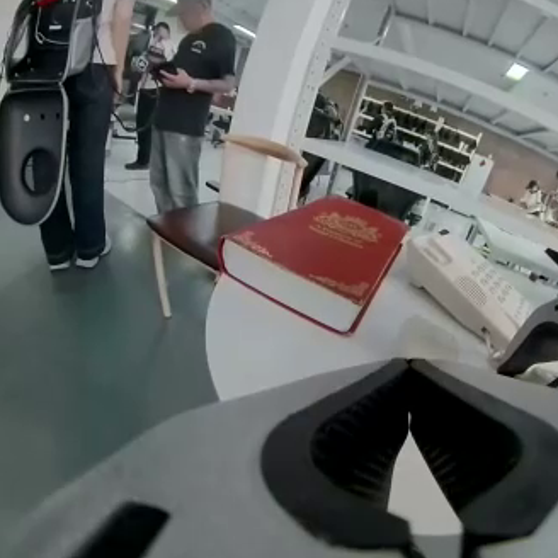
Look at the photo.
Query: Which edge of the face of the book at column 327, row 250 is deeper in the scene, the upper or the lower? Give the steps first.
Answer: Normal (right, down, forward): x=0.10, y=-0.81, z=-0.58
Result: Upper
